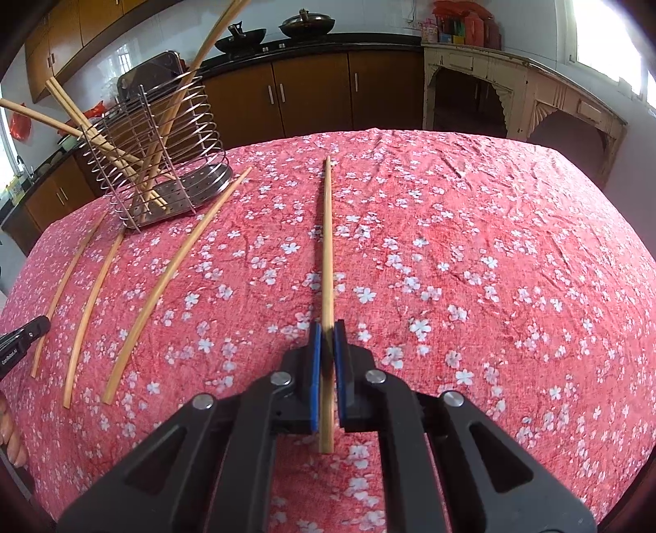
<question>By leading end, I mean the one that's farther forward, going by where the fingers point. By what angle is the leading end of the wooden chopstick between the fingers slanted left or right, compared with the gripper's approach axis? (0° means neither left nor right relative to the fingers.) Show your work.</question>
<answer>Ends: upper <328, 156>; lower <327, 453>
Axis, lower to upper (right, down, forward): (0.00, -0.75, 0.66)
Fingers: (-0.01, -0.25, 0.97)
Result: 0°</answer>
